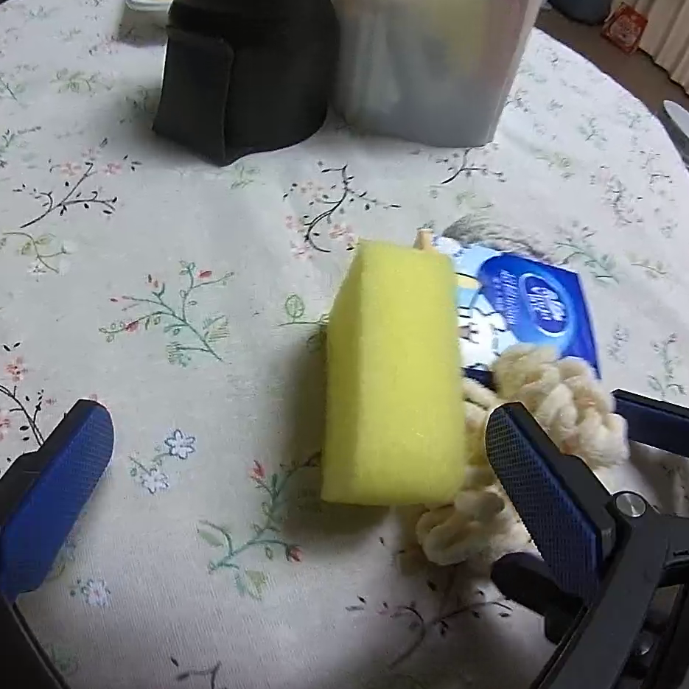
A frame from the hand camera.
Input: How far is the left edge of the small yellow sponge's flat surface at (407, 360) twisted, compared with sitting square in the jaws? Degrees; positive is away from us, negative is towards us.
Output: -7
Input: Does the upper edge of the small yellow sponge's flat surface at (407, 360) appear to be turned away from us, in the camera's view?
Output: yes
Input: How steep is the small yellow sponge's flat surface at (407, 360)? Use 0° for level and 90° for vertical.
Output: 5 degrees
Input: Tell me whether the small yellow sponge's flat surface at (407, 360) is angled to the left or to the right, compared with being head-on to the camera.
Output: to the right
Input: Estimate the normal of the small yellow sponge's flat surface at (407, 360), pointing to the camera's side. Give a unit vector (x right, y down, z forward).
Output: x=0.22, y=-0.37, z=-0.90
